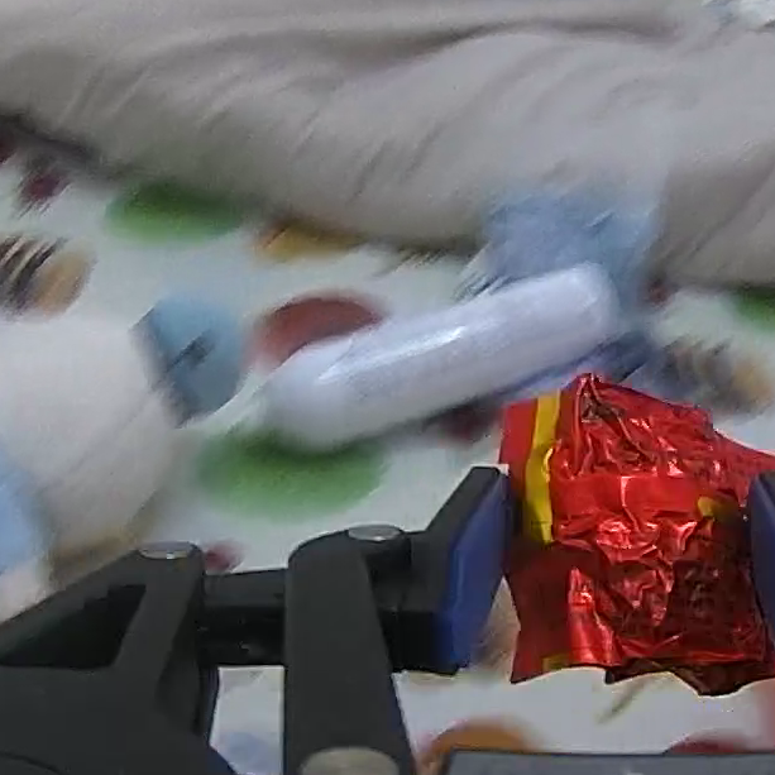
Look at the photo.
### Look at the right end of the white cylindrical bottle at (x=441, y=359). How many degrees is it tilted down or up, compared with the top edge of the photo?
20° up

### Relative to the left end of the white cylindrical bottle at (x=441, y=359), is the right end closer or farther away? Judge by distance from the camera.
Farther away

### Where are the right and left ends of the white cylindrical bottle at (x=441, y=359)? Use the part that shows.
(x=616, y=296) and (x=267, y=421)

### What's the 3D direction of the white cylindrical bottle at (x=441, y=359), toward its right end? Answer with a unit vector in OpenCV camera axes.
[0.91, -0.33, 0.26]

